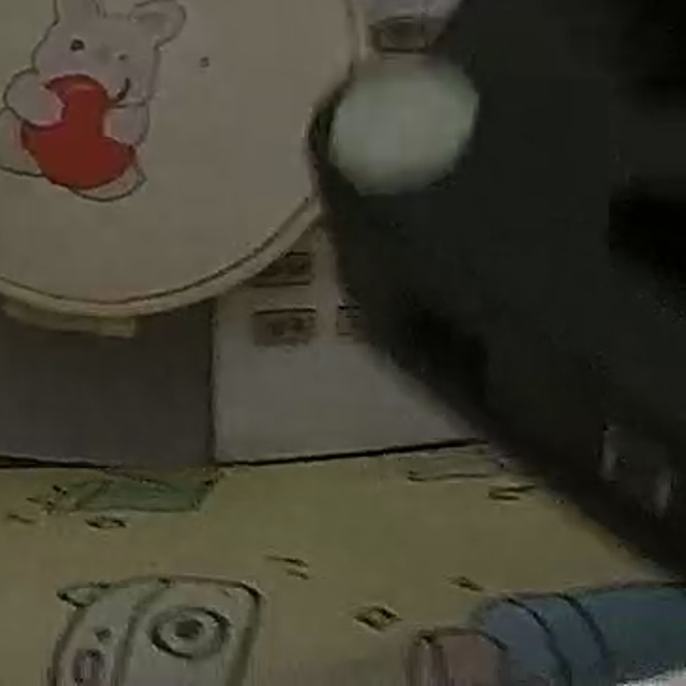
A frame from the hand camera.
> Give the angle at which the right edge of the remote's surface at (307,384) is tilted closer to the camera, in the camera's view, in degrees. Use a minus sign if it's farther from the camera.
-9
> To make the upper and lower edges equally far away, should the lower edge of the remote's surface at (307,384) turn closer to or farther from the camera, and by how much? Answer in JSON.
{"turn": "closer", "degrees": 7}
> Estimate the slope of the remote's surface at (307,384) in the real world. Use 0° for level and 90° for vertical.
5 deg
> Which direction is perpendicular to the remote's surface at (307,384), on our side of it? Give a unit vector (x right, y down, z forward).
x=0.19, y=0.08, z=-0.98
